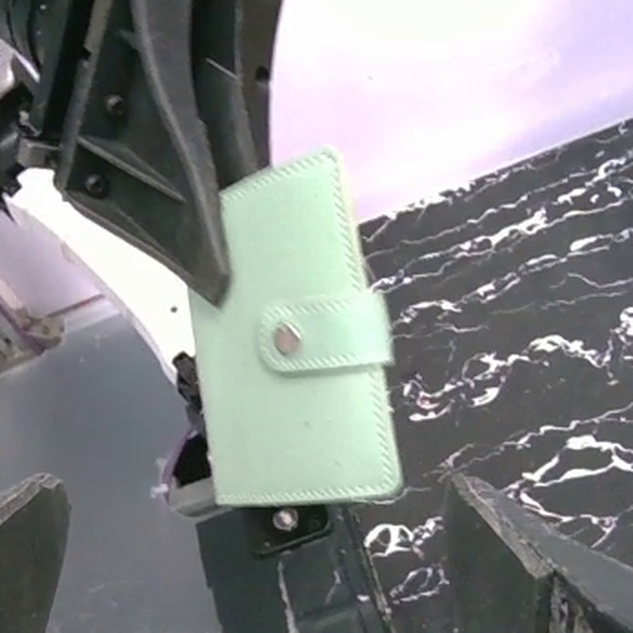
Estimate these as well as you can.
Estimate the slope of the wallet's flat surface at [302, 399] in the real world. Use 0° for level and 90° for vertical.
44 degrees

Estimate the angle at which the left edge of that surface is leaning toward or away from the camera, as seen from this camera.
40 degrees away from the camera

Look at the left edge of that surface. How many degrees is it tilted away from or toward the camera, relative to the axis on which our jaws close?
41 degrees away from the camera

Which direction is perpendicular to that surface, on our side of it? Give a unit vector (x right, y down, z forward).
(-0.63, -0.01, -0.78)

